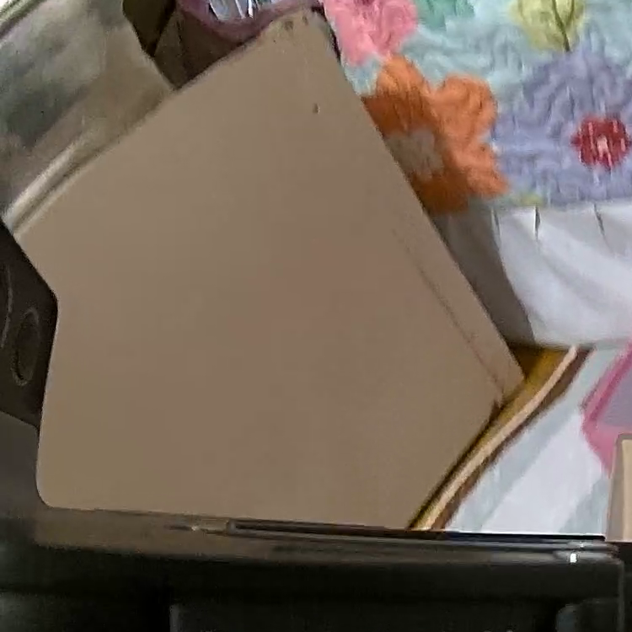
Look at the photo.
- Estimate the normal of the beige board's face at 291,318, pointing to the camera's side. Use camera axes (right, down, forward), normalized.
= [0.40, 0.04, -0.92]
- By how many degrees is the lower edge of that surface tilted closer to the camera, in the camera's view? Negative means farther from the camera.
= -3
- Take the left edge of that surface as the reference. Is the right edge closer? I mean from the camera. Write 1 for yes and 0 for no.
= 0
